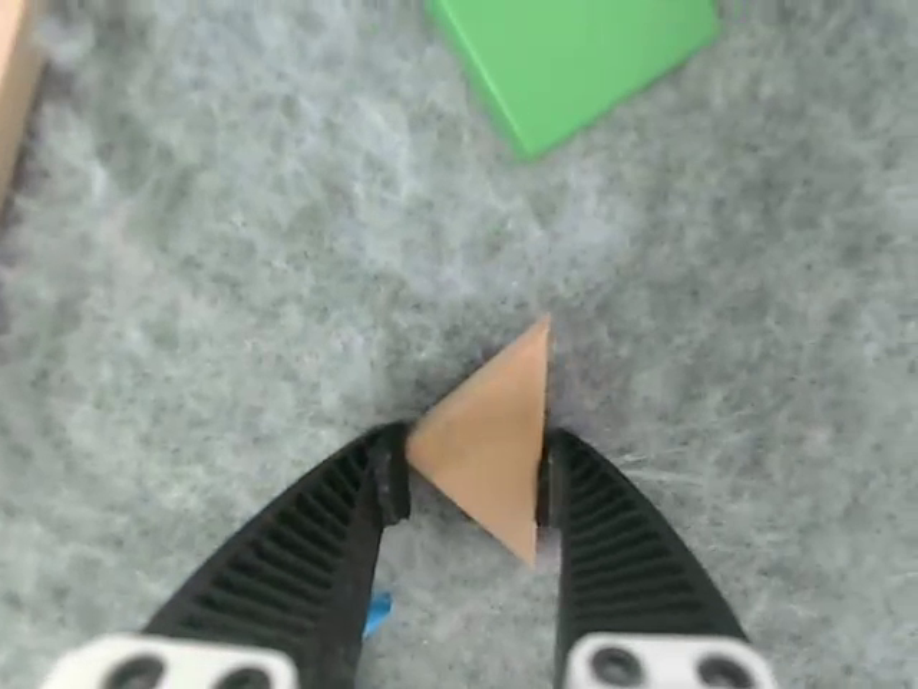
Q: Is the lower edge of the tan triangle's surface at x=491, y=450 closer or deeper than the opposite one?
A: deeper
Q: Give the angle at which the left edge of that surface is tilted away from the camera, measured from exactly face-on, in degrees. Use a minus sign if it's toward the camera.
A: -4
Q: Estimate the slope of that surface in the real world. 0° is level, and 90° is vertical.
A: 6 degrees
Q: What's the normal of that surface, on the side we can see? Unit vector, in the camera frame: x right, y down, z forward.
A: [0.02, 0.30, -0.95]
